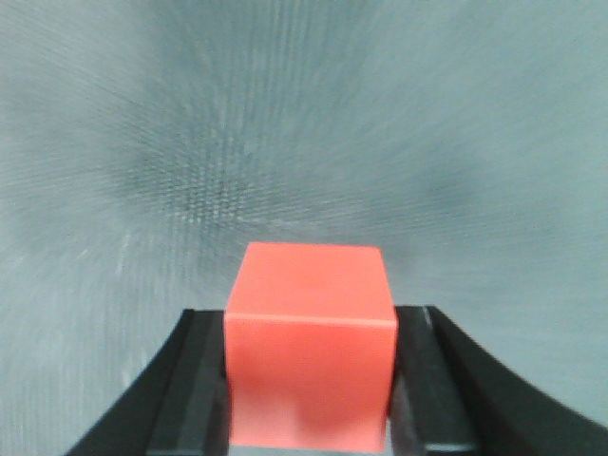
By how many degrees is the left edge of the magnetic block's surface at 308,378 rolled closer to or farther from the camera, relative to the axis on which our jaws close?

0°

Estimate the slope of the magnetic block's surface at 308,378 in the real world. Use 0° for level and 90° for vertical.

5°

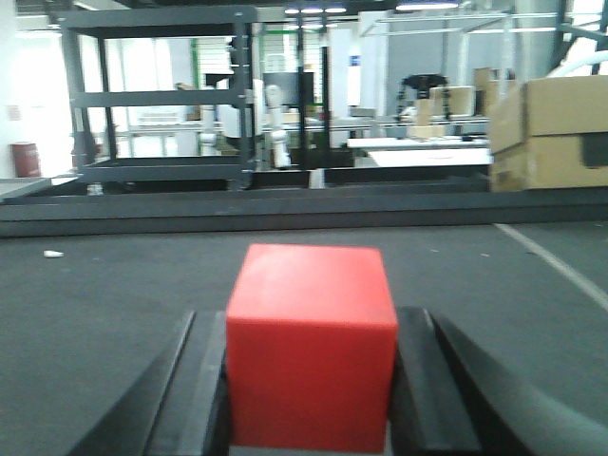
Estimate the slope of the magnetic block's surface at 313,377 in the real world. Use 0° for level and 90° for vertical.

79°

